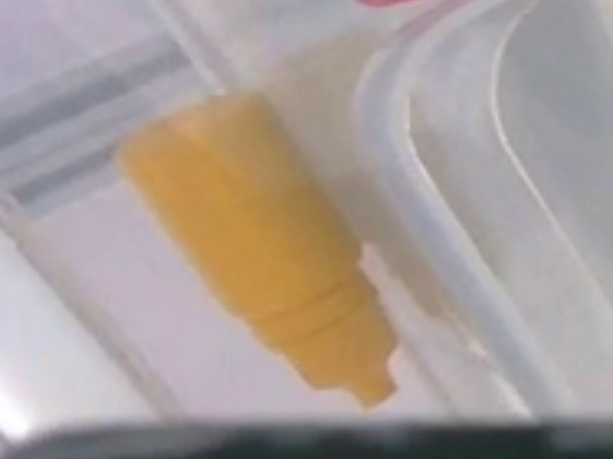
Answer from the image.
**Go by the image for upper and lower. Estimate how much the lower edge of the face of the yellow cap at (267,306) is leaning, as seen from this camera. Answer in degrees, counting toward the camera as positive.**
-21

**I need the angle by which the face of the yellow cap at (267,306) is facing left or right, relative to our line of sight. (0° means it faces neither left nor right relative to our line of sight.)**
Right by 3 degrees.

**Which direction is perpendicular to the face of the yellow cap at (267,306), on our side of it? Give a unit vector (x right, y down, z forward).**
x=0.06, y=0.32, z=-0.95

